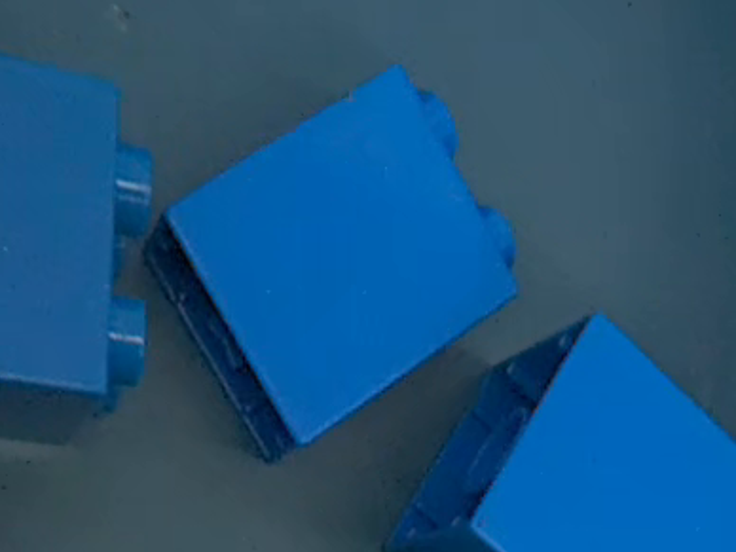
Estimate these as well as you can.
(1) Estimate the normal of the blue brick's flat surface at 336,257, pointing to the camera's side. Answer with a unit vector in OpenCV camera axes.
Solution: (0.31, -0.28, -0.91)
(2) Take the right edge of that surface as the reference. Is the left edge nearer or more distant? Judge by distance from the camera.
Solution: nearer
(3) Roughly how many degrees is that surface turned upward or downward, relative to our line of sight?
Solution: up by 18 degrees
